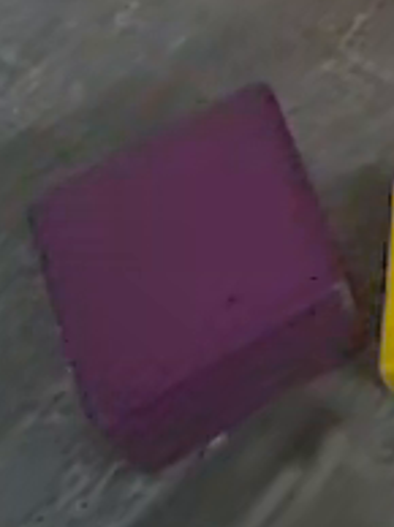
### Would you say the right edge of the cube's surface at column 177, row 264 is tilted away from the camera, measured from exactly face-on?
no

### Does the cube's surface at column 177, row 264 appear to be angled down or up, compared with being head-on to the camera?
up

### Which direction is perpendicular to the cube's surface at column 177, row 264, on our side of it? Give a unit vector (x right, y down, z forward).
[-0.22, -0.22, -0.95]

